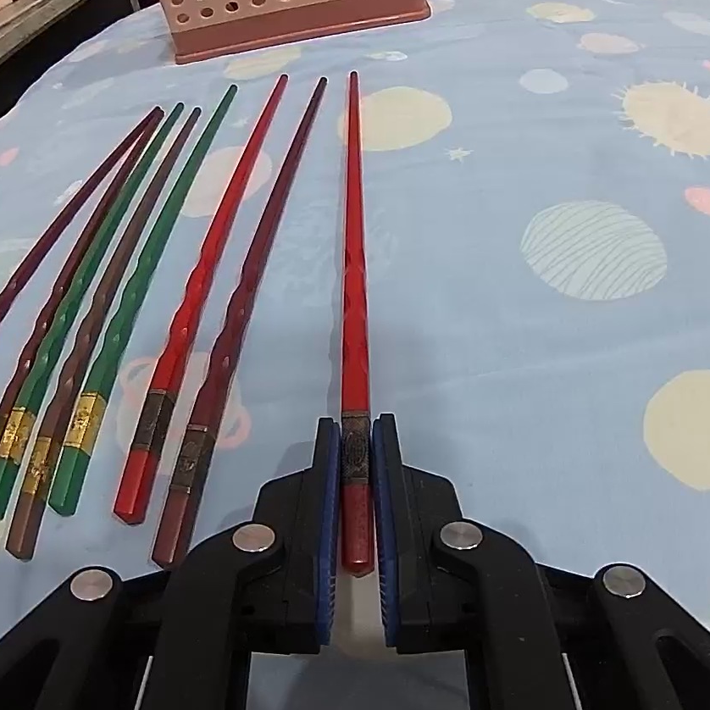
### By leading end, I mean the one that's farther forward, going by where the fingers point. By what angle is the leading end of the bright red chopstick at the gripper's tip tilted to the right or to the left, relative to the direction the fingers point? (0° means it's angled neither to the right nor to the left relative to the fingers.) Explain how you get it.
Ends: upper x=353, y=71; lower x=357, y=575
Axis, lower to upper (right, down, forward): x=-0.01, y=-0.80, z=0.60
Fingers: x=0.00, y=-0.35, z=0.94
Result: 1° left

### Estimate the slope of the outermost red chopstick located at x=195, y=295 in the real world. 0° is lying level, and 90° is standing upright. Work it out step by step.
Ends: upper x=285, y=75; lower x=127, y=522
Axis, lower to upper (right, down, forward): x=0.08, y=-0.82, z=0.56
Up: x=-0.17, y=-0.56, z=-0.81
Result: 1°

